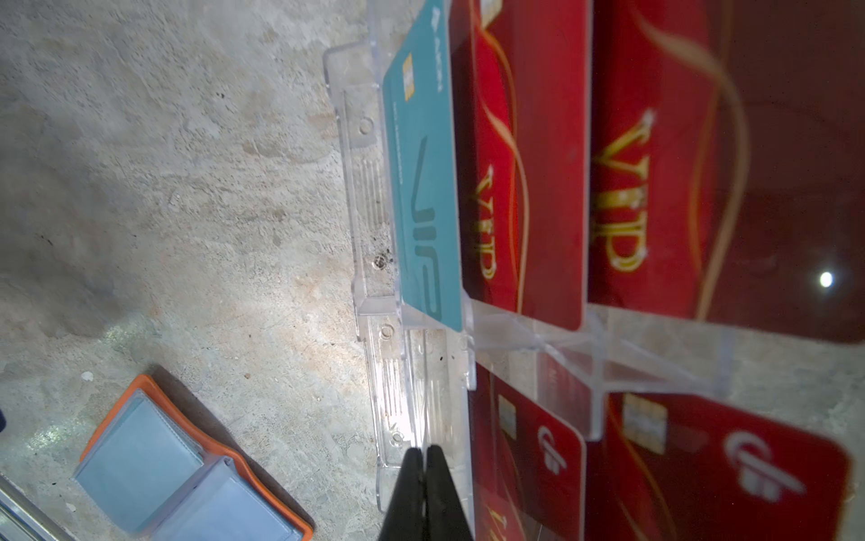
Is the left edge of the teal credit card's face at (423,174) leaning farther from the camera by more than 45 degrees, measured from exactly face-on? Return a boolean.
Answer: True
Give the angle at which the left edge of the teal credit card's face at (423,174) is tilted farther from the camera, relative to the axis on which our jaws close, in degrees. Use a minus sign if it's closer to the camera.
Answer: 62
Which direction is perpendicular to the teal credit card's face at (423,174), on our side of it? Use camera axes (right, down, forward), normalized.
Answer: (-0.86, 0.13, -0.49)
